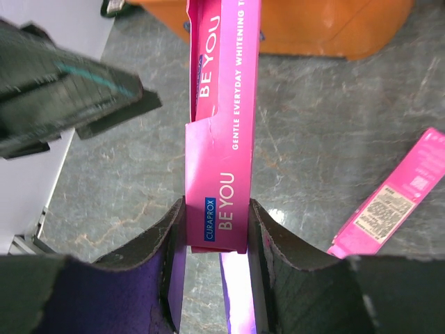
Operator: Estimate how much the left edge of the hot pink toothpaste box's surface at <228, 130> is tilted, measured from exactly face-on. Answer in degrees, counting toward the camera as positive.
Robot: -8
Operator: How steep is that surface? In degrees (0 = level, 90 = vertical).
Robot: 26 degrees
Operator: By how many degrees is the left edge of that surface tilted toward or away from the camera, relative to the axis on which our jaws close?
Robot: 10 degrees away
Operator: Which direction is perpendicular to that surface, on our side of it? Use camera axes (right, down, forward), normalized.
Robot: (-0.16, 0.12, -0.98)
